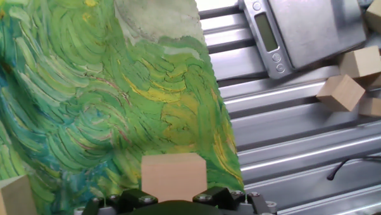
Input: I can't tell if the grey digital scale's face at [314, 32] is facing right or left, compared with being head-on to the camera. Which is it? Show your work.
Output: Normal (right, down, forward): [0.15, -0.01, -0.99]
Result: Right.
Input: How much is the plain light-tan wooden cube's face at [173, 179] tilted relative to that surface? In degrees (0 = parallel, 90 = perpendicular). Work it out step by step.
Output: Normal (right, down, forward): [0.14, -0.04, -0.99]
Other normal: [0.15, -0.01, -0.99]
Result: 2°.
